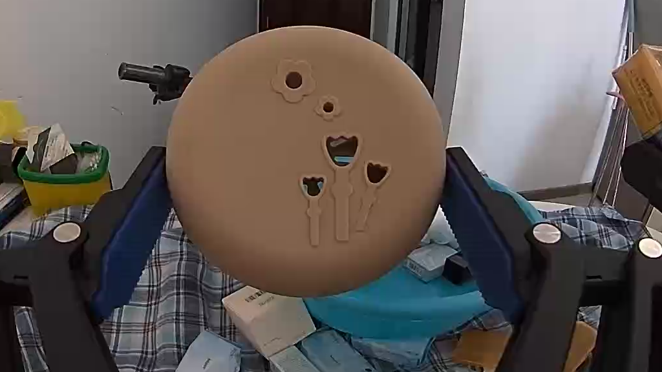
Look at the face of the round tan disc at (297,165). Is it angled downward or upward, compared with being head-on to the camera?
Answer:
Upward.
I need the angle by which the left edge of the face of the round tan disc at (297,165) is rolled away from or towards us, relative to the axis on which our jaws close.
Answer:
0 degrees.
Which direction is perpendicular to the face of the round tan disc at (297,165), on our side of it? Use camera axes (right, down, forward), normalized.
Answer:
[0.07, -0.13, -0.99]
